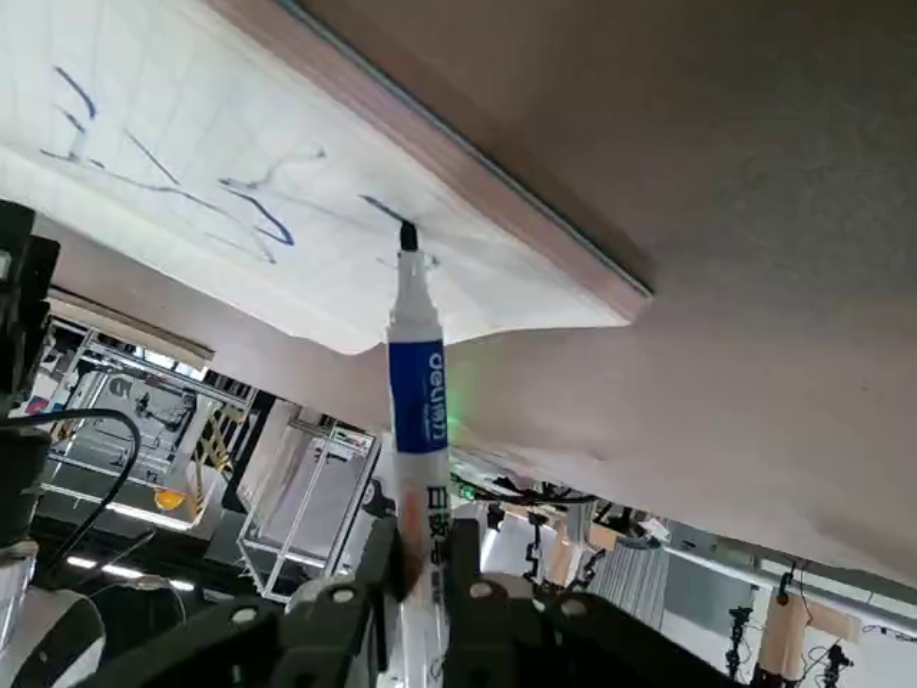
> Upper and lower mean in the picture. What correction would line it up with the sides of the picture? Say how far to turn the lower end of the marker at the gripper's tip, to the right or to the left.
turn it 2 degrees left
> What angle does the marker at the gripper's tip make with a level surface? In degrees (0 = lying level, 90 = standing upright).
58 degrees
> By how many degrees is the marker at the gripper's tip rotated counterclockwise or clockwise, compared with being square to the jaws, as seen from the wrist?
1 degree CCW
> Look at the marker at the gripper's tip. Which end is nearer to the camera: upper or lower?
upper
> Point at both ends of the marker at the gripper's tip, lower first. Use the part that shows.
<430, 686> and <411, 221>
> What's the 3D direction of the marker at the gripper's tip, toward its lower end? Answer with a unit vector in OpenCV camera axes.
[0.03, 0.99, 0.15]
